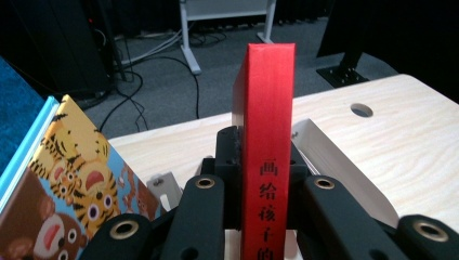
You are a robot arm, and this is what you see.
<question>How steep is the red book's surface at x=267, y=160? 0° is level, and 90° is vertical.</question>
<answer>53 degrees</answer>
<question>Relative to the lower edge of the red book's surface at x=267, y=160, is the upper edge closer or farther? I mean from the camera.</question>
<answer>closer</answer>
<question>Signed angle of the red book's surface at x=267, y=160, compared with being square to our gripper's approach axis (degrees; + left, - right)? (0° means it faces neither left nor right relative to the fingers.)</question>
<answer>-1</answer>
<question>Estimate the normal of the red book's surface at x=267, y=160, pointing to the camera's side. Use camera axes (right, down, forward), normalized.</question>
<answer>(0.01, 0.15, -0.99)</answer>
